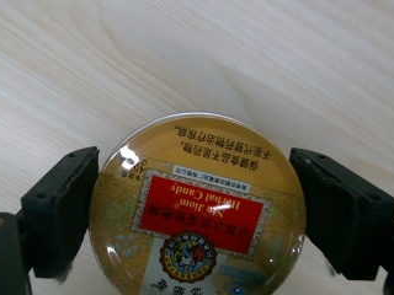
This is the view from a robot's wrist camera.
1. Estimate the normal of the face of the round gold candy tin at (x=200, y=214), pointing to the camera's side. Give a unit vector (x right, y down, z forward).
x=0.12, y=0.08, z=-0.99
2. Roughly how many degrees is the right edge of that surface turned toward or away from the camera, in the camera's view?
Away from the camera by 8 degrees
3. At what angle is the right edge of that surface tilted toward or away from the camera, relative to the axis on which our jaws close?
Away from the camera by 1 degree
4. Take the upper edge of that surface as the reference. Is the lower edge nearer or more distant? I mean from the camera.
More distant
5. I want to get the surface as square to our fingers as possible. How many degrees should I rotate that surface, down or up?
Turn it down by 13 degrees
